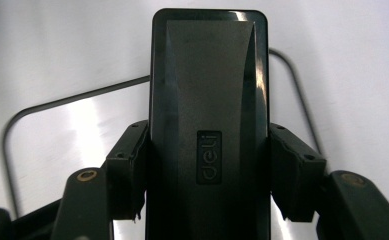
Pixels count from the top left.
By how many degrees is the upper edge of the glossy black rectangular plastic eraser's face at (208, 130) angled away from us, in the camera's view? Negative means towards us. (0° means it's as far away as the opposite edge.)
2
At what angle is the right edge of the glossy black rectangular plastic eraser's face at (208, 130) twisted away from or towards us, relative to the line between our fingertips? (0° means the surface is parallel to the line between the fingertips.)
2° towards us
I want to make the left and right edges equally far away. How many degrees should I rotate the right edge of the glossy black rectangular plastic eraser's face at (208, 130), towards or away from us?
turn it 5° towards us
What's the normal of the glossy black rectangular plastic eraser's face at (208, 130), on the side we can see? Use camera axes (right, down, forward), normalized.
[0.03, -0.09, -1.00]
